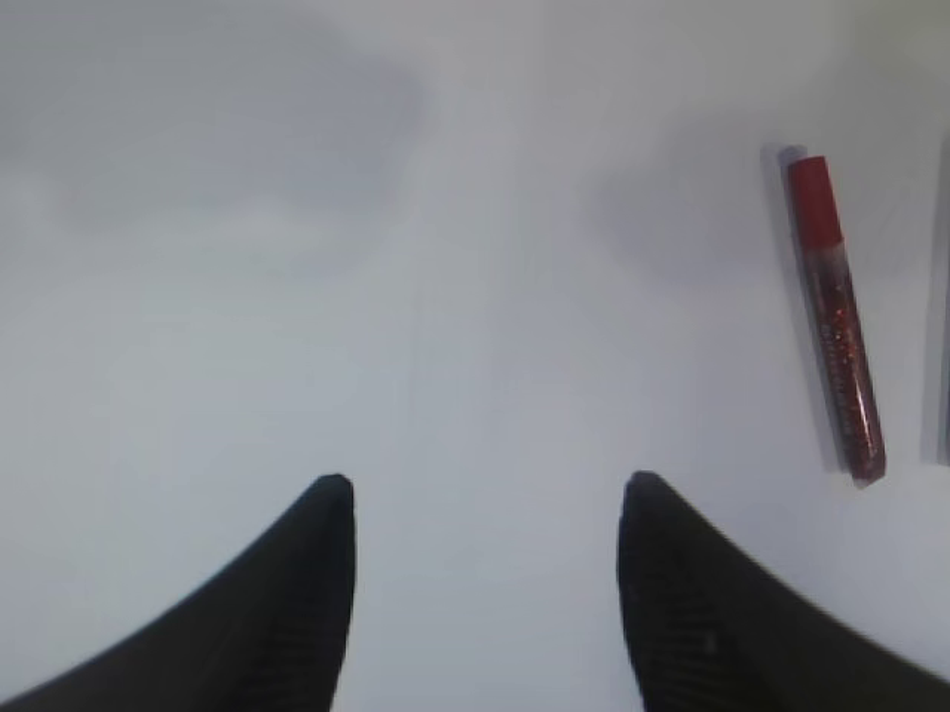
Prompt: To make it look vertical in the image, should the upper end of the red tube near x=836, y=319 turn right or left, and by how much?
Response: turn it right by 11 degrees

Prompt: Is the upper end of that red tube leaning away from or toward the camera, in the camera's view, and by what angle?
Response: toward the camera by 15 degrees

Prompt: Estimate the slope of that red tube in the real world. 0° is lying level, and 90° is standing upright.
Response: 0 degrees

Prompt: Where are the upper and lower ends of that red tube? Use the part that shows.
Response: x=805, y=159 and x=868, y=484

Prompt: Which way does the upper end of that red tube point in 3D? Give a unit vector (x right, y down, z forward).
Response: (-0.26, -0.95, -0.19)

